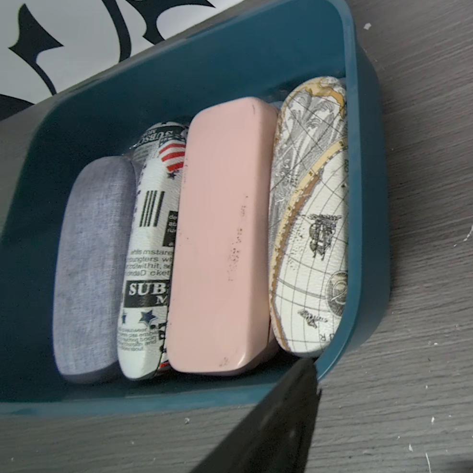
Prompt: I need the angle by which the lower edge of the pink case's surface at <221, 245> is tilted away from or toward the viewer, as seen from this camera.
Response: 7° toward

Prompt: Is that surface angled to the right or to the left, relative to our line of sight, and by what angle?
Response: 52° left

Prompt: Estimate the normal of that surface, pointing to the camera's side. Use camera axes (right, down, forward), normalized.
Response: (-0.76, -0.10, -0.64)

